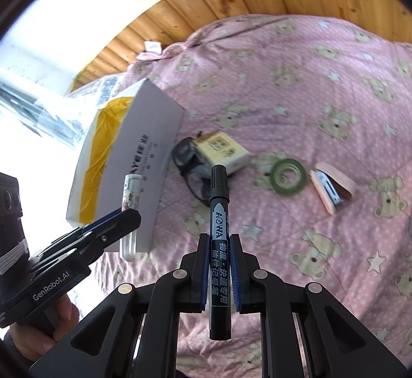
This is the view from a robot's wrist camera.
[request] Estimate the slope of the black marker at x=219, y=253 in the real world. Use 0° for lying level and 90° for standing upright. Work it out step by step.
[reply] Ends: upper x=218, y=164; lower x=220, y=340
Axis, lower to upper (right, down, forward): (0.03, -0.81, 0.58)
Up: (-0.53, -0.24, -0.82)
Result: 17°
